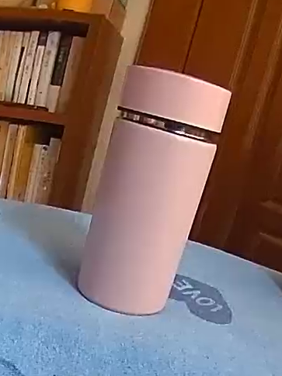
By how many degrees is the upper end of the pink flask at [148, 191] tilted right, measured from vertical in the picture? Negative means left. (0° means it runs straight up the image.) 16
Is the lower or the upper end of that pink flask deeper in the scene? The lower end.
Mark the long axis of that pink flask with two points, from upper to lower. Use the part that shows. [183, 73] and [114, 311]
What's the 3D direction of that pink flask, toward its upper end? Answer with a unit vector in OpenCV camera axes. [0.26, -0.95, -0.19]
